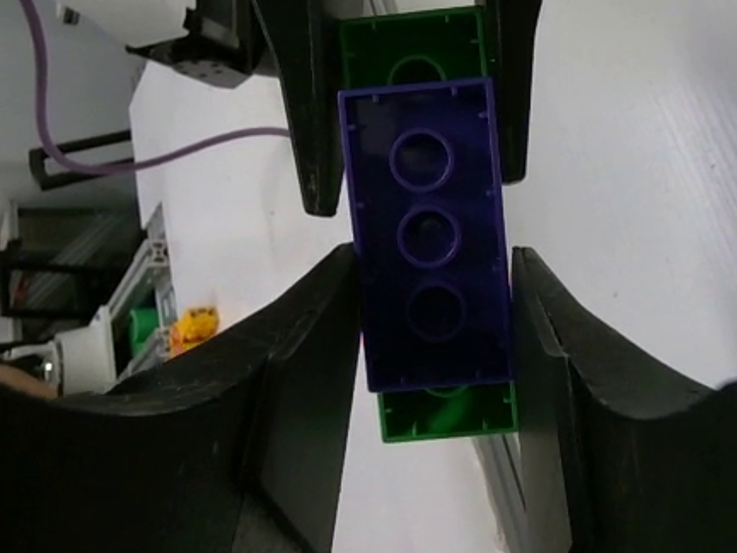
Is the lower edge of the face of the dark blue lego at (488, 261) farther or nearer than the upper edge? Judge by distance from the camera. farther
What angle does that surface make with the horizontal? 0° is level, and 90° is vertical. 51 degrees
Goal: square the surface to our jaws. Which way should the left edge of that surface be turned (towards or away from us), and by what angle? turn it 1 degree away from us
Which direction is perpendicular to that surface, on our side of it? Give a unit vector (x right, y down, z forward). (-0.12, 0.16, -0.98)
